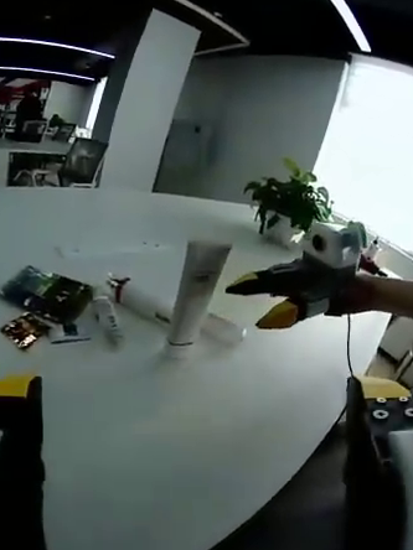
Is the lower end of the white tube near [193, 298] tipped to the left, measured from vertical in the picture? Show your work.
Ends: lower [175, 357]; upper [212, 239]
Result: yep
